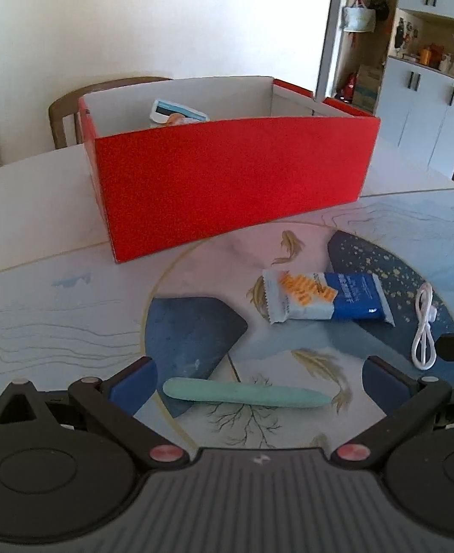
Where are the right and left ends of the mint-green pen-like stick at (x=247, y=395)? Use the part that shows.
(x=332, y=399) and (x=163, y=385)
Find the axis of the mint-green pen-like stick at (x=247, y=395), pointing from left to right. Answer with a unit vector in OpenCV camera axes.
x=0.99, y=0.09, z=-0.06
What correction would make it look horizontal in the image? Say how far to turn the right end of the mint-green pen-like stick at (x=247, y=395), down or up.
Turn it up by 5 deg.
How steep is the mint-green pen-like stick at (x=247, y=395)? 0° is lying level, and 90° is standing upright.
0 deg.
